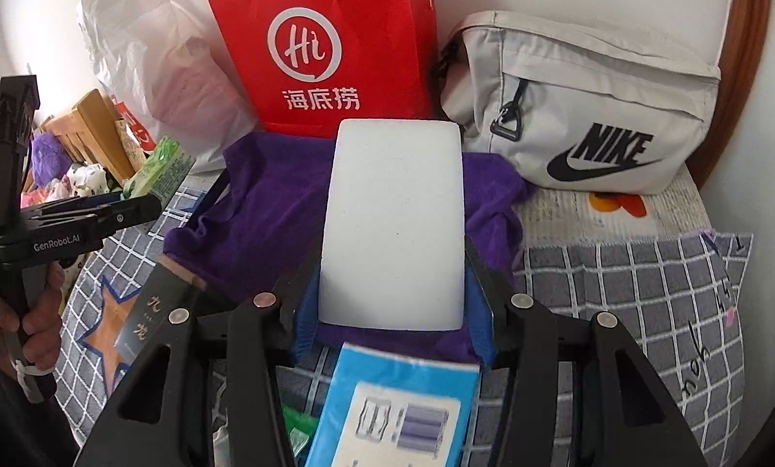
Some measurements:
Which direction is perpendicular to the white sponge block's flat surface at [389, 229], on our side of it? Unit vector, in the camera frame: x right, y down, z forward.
x=-0.09, y=-0.19, z=-0.98
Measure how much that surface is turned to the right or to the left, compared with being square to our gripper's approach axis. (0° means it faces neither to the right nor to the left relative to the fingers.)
6 degrees left
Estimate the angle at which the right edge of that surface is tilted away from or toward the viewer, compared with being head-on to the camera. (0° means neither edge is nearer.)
5 degrees toward
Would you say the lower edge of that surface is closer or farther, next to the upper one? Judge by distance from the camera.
Closer
